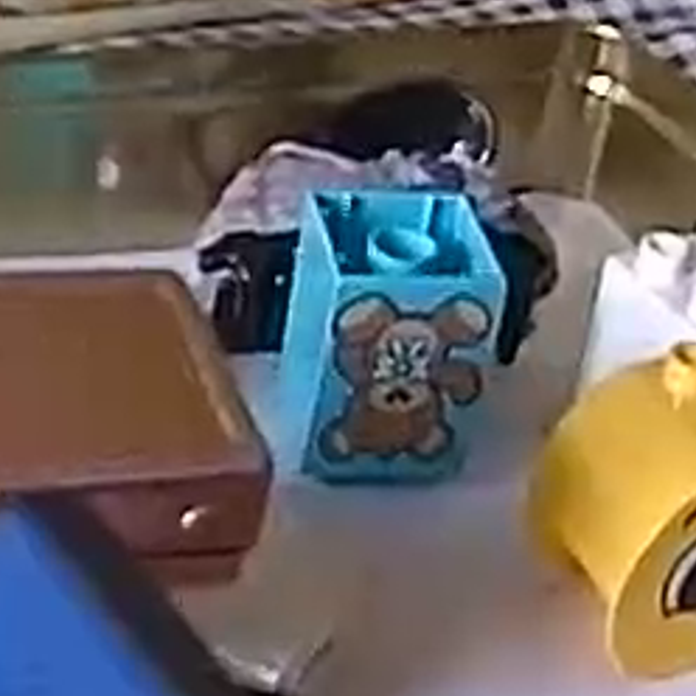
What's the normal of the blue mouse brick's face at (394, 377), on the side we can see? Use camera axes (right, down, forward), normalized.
(0.18, 0.53, -0.83)

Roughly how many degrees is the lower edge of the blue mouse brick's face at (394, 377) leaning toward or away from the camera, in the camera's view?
away from the camera by 34 degrees

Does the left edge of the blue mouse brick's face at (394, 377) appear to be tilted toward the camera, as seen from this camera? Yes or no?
yes

